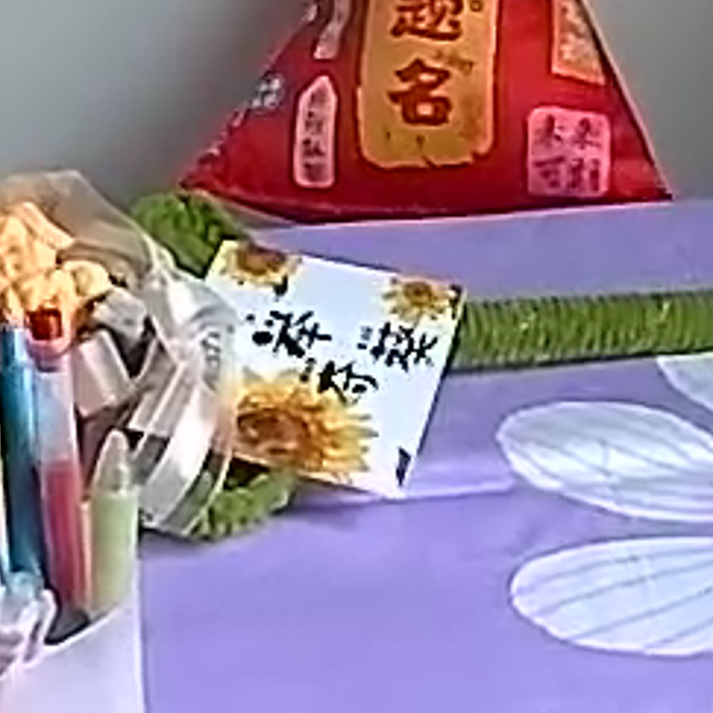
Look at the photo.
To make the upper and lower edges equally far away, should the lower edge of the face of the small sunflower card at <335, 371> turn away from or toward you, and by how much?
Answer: Turn it 49 degrees away from me
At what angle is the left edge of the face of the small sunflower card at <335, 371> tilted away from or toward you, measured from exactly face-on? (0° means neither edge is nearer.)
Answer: 8 degrees toward
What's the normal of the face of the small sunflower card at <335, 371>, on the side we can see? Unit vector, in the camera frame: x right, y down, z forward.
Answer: (0.09, -0.76, -0.65)
